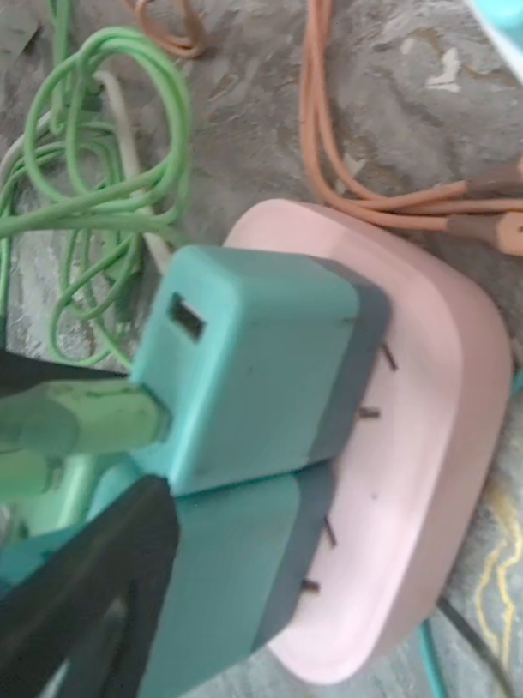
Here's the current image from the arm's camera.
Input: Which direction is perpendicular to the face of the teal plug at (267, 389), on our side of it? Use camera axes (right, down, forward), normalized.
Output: x=0.49, y=0.50, z=-0.71
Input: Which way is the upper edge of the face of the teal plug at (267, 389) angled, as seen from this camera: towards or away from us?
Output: towards us
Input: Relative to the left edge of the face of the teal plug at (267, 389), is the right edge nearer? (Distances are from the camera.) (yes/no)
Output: no
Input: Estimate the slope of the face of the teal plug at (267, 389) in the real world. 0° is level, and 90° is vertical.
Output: 84 degrees
